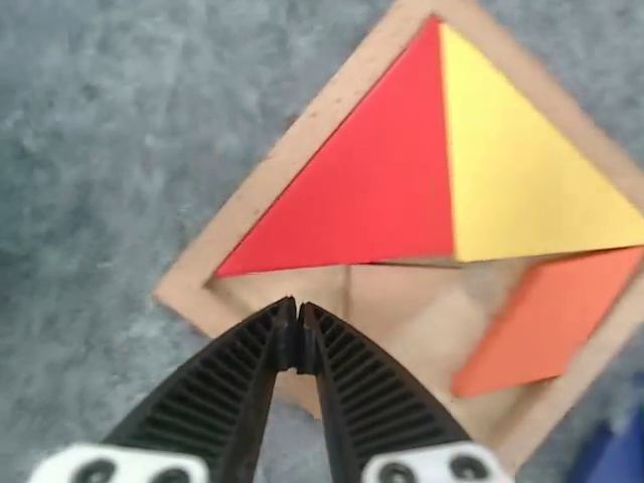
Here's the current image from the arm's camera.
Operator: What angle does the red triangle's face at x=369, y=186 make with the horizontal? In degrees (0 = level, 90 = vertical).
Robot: 1°
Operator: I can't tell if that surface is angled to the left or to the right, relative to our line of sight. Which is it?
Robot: To the right
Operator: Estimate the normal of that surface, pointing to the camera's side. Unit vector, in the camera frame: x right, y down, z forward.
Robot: x=0.10, y=0.07, z=-0.99
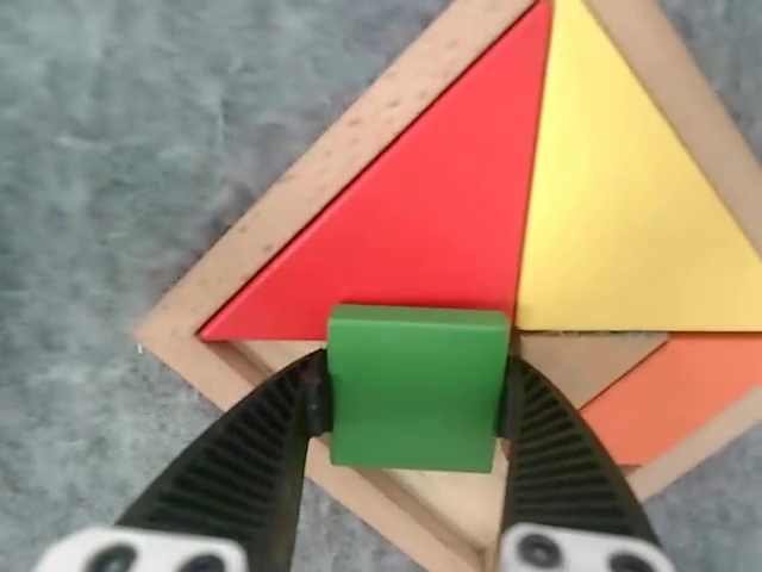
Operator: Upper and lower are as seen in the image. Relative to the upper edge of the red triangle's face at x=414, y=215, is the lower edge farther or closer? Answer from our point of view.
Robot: Farther
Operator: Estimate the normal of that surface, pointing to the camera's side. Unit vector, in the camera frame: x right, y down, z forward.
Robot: x=0.05, y=0.34, z=-0.94
